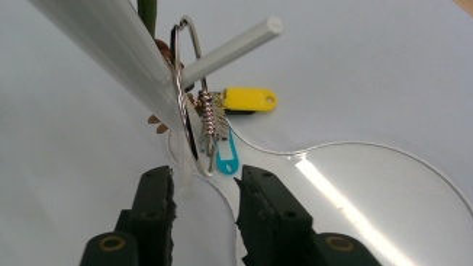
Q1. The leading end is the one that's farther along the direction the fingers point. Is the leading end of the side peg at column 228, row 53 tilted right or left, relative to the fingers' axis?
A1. left

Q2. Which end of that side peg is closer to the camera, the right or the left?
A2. right

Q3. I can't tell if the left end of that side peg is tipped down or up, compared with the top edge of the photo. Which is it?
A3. down

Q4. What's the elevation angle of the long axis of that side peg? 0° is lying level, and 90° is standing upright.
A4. 33 degrees

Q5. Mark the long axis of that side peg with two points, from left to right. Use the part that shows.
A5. column 180, row 81 and column 281, row 22

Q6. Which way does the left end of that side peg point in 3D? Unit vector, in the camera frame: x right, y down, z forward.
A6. (-0.79, 0.27, 0.56)

